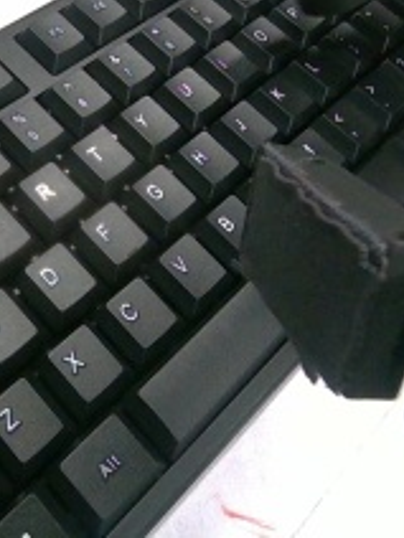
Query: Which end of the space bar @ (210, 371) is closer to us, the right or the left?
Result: Left
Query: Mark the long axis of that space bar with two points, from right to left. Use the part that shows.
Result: (276, 306) and (145, 436)
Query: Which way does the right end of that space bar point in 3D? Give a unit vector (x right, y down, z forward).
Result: x=0.62, y=-0.56, z=0.54
